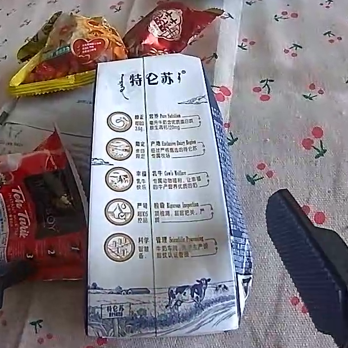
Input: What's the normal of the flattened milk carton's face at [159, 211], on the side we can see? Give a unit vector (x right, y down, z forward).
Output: (0.07, -0.43, -0.90)
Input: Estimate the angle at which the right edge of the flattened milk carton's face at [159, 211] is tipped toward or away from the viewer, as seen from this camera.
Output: away from the viewer by 2 degrees
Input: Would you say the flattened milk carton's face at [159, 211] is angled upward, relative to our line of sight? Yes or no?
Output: yes
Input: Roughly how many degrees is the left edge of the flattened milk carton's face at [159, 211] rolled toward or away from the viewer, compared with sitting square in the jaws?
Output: away from the viewer by 2 degrees
